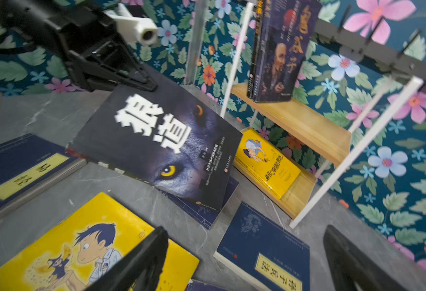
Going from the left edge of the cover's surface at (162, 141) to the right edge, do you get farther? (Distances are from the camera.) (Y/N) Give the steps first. Normal (right, down, forward): x=0.47, y=-0.18, z=-0.86
Result: Y
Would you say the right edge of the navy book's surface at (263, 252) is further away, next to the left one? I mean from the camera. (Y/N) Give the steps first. Normal (right, down, forward): x=0.26, y=-0.80, z=-0.54
Result: Y
